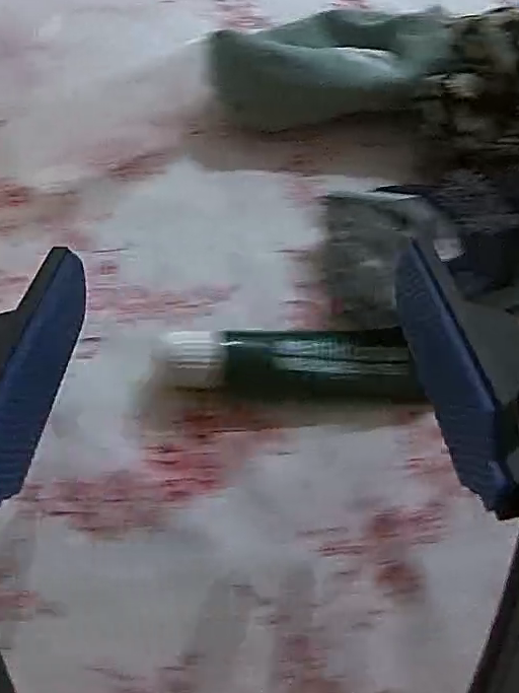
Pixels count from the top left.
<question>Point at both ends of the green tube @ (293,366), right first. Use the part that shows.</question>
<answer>(426,366) and (160,357)</answer>
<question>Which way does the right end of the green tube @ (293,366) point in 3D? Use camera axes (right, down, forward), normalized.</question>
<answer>(0.96, 0.06, 0.26)</answer>
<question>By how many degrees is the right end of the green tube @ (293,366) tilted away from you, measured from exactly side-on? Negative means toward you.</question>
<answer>19</answer>
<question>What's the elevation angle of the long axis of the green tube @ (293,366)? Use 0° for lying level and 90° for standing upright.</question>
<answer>6 degrees</answer>
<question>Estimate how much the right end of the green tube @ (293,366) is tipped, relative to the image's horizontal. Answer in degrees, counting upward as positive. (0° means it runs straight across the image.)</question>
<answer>-2</answer>
